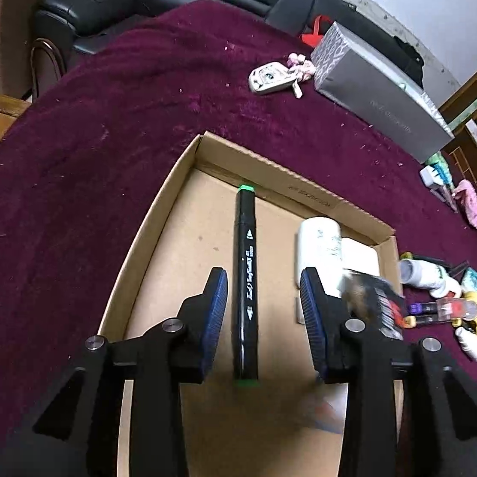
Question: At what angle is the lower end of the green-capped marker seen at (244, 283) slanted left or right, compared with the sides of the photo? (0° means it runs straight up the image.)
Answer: 1° left

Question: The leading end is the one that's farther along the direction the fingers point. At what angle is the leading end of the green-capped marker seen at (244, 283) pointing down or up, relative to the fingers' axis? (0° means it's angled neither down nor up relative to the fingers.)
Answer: 42° up

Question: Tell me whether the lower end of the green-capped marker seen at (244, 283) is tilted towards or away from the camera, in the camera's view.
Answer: towards the camera

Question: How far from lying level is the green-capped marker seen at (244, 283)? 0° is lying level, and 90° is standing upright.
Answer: 1°

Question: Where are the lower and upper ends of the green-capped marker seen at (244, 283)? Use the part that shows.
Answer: (244, 381) and (246, 185)

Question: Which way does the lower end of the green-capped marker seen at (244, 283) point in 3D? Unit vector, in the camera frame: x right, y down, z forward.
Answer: [-0.03, 0.90, -0.44]

